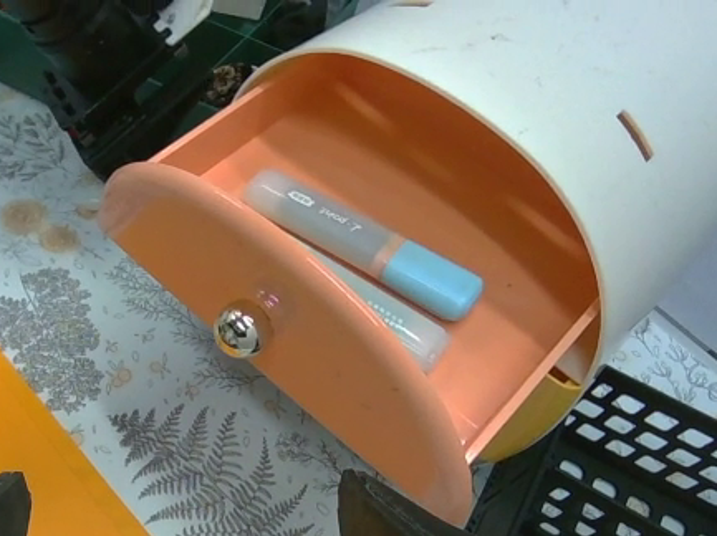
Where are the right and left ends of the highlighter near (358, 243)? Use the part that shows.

(472, 306) and (249, 183)

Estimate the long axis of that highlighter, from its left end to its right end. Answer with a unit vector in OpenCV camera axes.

[0.83, 0.49, -0.27]

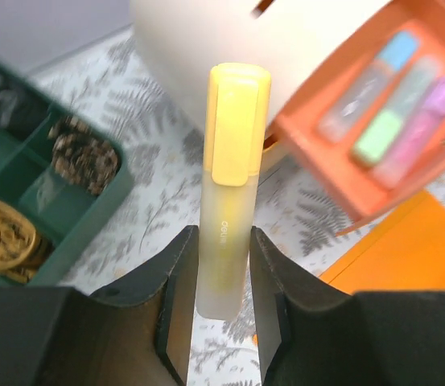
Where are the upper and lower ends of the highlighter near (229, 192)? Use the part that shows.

(241, 63) and (218, 319)

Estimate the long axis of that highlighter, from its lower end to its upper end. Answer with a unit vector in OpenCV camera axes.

[0.07, -0.89, -0.45]

